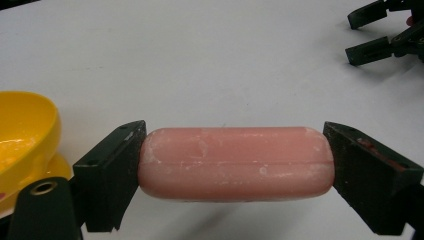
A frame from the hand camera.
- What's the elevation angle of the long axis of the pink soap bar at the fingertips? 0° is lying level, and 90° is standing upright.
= 3 deg
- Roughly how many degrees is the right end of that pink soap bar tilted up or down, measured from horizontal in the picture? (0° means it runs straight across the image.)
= 1 deg up
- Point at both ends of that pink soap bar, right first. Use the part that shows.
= (333, 162) and (138, 166)
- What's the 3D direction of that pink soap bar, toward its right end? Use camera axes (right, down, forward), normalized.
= (1.00, -0.02, 0.00)
